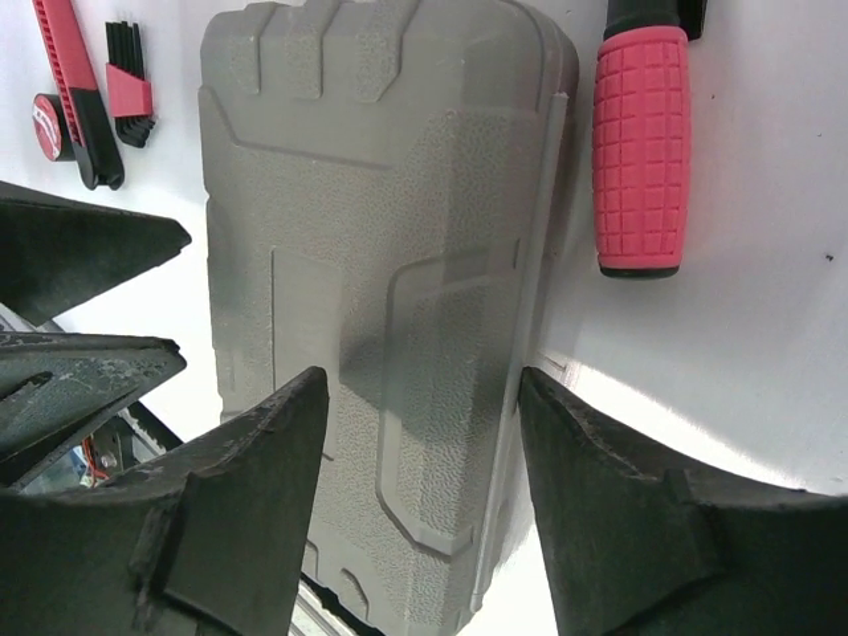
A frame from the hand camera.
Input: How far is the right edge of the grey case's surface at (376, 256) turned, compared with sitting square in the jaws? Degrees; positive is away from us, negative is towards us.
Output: -36
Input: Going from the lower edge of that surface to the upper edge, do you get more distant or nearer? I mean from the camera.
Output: nearer
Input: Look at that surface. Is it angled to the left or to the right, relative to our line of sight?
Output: to the left
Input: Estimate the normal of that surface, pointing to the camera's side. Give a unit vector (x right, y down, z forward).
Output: (-0.59, 0.25, -0.76)
